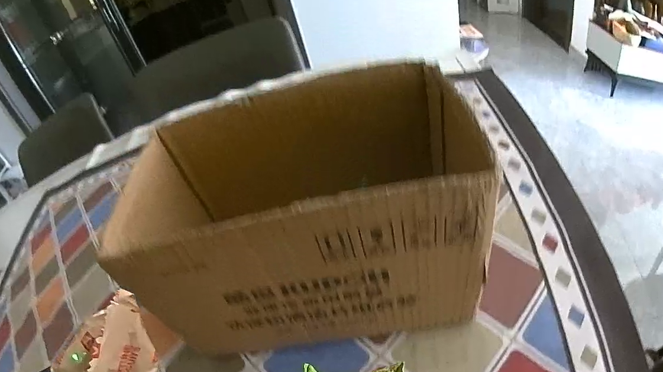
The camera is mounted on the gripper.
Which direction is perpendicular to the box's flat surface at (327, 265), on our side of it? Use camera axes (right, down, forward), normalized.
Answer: (0.03, 0.66, -0.75)
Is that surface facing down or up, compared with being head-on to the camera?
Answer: Down
